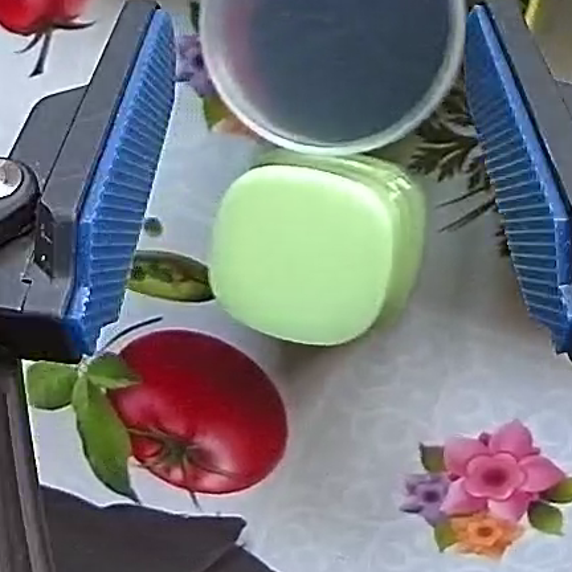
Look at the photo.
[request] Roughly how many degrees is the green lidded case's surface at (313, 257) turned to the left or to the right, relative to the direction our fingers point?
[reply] 18° left.
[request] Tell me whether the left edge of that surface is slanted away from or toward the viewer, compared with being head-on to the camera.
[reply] Away.
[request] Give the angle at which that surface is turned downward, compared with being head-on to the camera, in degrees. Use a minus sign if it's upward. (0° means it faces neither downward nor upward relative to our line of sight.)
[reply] 11
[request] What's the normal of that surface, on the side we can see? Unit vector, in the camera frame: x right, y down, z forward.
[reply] (-0.28, 0.21, -0.94)
